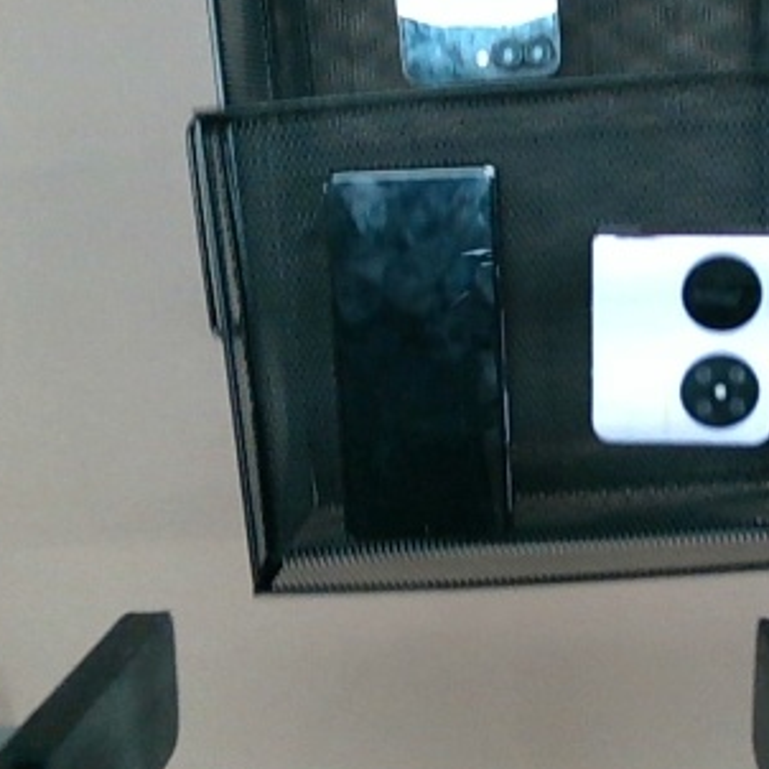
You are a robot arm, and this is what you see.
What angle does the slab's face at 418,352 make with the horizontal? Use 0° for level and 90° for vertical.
2 degrees
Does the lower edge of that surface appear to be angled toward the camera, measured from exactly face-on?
no
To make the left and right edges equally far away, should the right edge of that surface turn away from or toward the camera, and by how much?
turn it away from the camera by 9 degrees
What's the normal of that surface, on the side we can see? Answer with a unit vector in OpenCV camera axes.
(-0.19, 0.27, -0.94)
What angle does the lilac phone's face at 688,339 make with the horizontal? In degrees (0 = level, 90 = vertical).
5 degrees
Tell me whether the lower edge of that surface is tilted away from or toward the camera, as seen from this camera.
away
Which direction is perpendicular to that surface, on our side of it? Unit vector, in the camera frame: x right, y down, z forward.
(-0.27, 0.23, -0.94)
